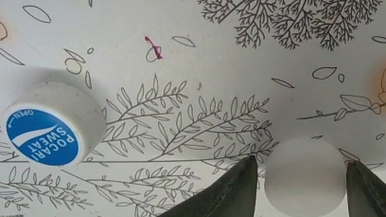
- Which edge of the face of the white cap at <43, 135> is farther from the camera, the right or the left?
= The left edge.
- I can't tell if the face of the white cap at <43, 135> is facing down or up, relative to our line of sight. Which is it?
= Down.
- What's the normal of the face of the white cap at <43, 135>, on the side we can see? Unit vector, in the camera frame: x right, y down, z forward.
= x=-0.27, y=0.48, z=-0.84
